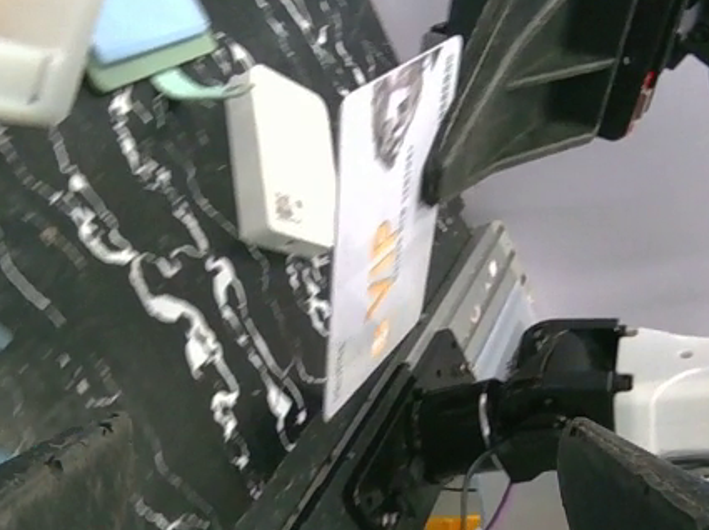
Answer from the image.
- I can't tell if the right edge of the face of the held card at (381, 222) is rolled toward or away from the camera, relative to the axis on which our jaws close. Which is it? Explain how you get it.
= Normal (right, down, forward): (0.84, 0.31, -0.44)
Line between the fingertips: (1.00, 0.00, 0.00)
Result: away
